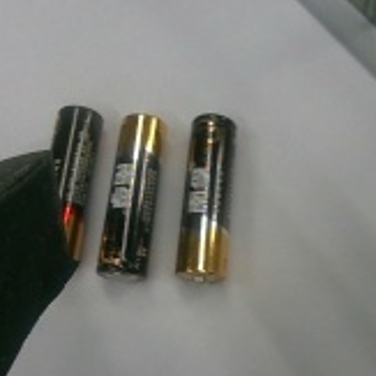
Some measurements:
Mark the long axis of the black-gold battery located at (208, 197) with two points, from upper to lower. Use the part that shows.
(214, 114) and (201, 281)
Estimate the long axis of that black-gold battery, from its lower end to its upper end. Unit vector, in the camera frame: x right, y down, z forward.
(0.09, -0.93, 0.35)
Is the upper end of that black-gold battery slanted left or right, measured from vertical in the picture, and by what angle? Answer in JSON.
{"direction": "right", "degrees": 5}
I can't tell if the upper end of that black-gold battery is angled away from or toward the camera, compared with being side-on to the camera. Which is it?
Away.
